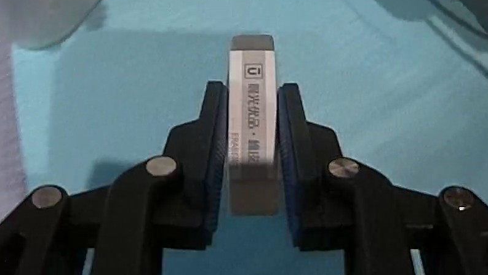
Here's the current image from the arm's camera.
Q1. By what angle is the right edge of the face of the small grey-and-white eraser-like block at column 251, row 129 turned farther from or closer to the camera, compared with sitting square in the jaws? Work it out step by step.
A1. Normal (right, down, forward): [-0.05, -0.17, -0.98]
Line between the fingertips: [1.00, 0.01, -0.02]
Result: Closer by 2 degrees.

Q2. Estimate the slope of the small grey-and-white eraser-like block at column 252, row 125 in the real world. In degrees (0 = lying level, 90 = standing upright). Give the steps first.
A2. Ends: lower column 253, row 215; upper column 251, row 34
Axis, upper to lower (right, down, forward): [0.00, 0.98, -0.17]
Up: [0.06, -0.25, -0.97]
Result: 5 degrees.

